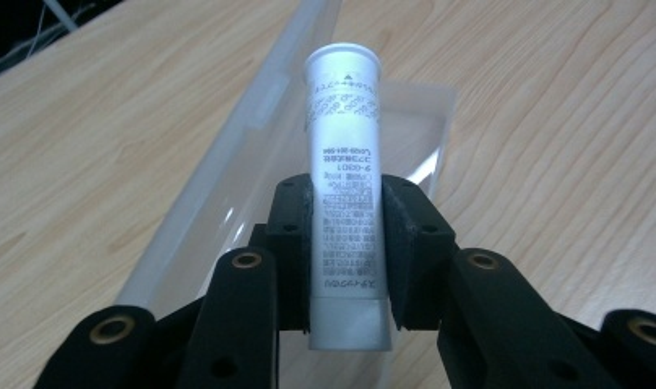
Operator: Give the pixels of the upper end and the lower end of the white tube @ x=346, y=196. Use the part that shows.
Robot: x=336, y=44 and x=356, y=350
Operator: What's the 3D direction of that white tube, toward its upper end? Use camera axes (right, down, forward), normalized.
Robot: [-0.04, -0.93, 0.36]
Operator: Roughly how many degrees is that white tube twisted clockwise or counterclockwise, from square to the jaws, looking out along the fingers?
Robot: counterclockwise by 2°
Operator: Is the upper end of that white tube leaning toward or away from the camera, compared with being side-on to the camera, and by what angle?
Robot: away from the camera by 25°
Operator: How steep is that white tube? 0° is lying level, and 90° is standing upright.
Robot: 11°
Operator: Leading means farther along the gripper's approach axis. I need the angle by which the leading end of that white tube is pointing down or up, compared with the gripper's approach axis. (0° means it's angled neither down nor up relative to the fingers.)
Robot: up by 51°
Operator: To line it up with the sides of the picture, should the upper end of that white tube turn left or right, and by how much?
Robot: turn it right by 4°
